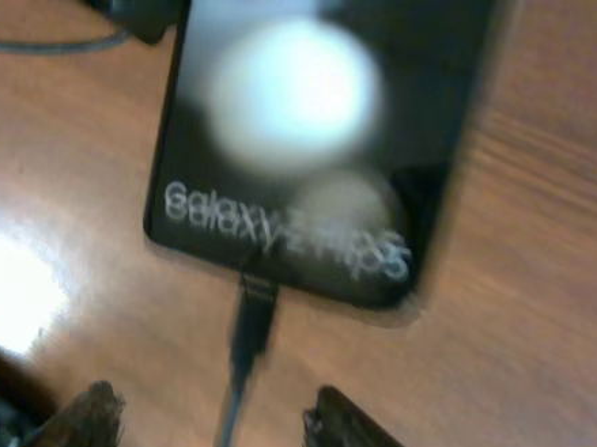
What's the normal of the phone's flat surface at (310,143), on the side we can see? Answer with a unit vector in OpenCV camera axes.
[-0.16, -0.02, -0.99]
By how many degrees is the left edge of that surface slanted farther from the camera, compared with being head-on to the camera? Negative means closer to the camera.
8
